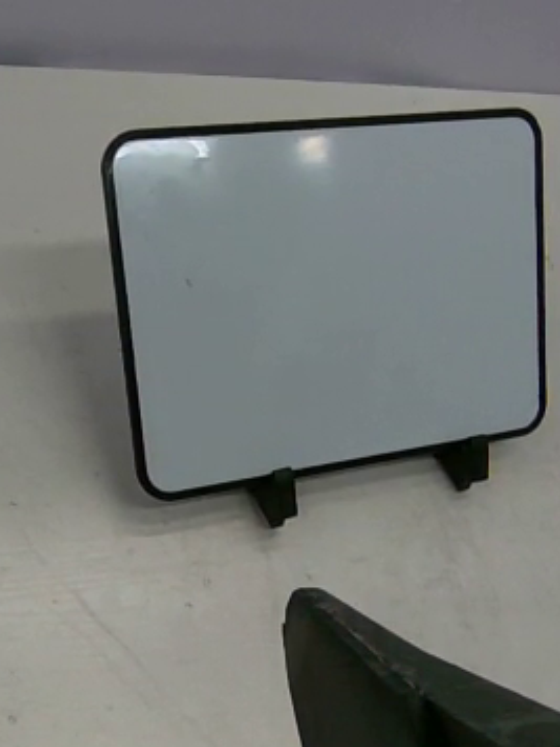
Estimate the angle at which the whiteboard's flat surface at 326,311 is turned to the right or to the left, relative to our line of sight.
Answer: 32° right
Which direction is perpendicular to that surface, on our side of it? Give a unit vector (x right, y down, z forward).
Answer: x=0.49, y=0.02, z=-0.87
